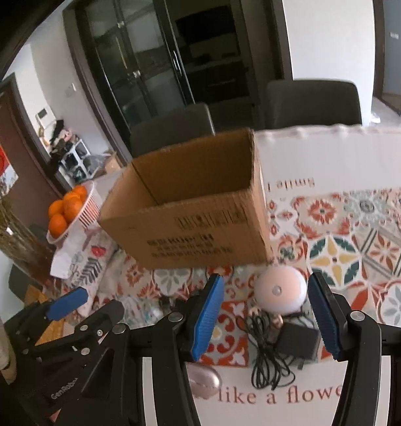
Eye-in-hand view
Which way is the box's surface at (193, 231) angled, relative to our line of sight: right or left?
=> left
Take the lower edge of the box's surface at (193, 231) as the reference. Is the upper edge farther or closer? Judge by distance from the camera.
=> closer
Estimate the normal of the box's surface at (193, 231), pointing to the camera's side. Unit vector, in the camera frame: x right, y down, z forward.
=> [-0.14, 0.75, -0.64]
